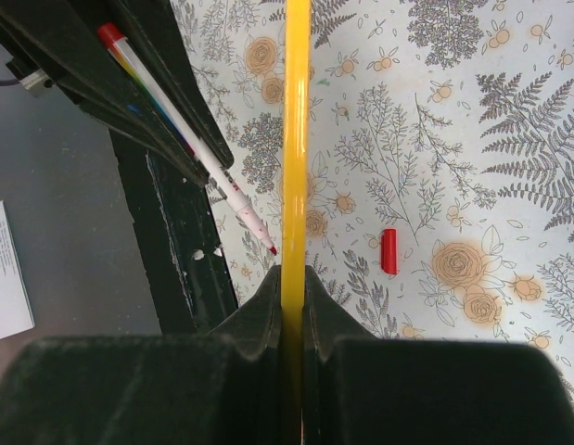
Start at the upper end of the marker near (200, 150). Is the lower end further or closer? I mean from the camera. further
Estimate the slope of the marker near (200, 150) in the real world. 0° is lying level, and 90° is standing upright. 37°
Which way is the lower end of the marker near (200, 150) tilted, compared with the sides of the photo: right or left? right
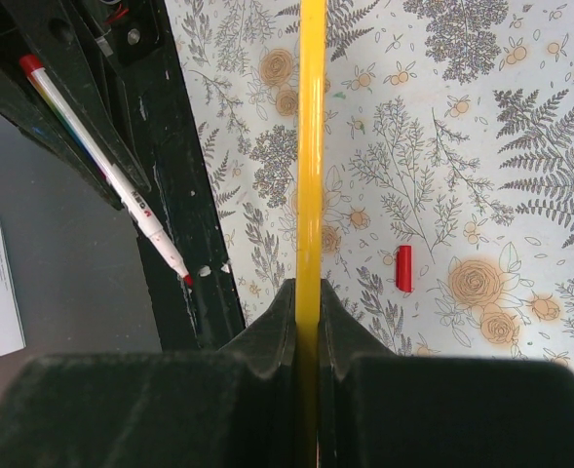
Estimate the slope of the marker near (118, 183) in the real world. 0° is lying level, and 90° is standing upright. 31°
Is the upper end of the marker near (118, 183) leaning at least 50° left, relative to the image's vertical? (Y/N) N
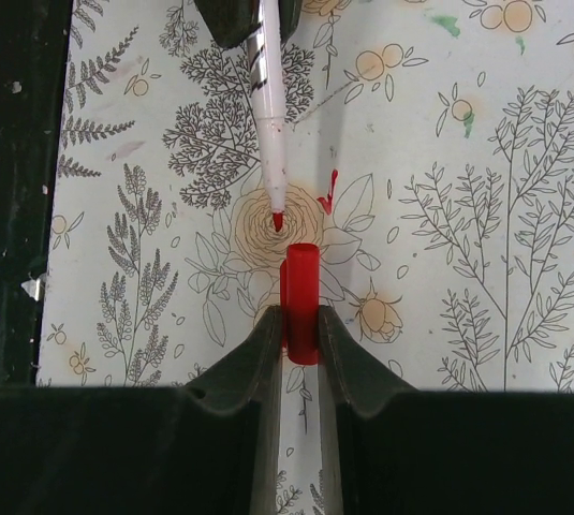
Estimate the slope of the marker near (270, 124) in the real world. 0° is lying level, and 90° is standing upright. 23°
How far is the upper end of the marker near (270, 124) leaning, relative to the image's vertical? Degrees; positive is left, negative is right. 5
